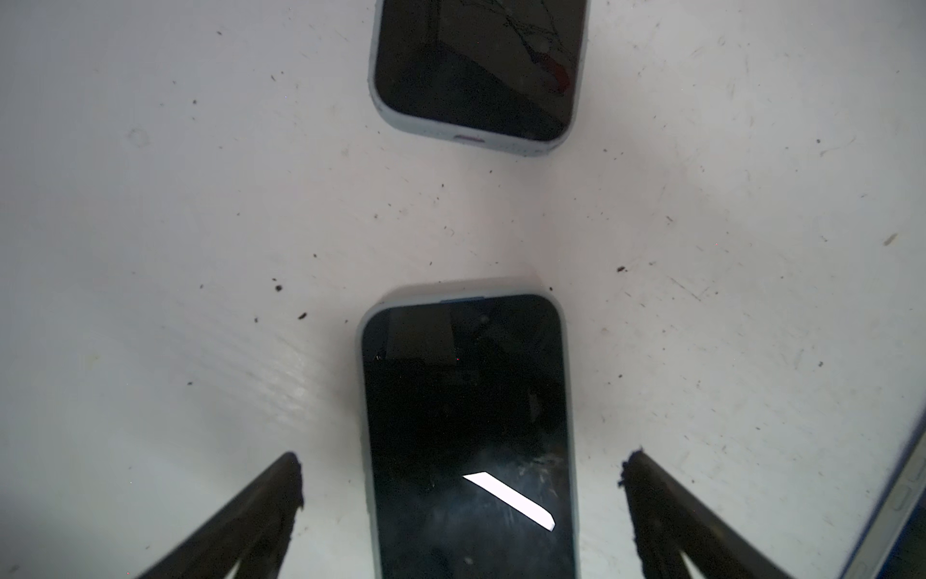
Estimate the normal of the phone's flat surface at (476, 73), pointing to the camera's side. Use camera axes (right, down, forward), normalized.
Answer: x=0.14, y=0.05, z=-0.99
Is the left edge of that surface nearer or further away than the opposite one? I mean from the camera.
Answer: nearer
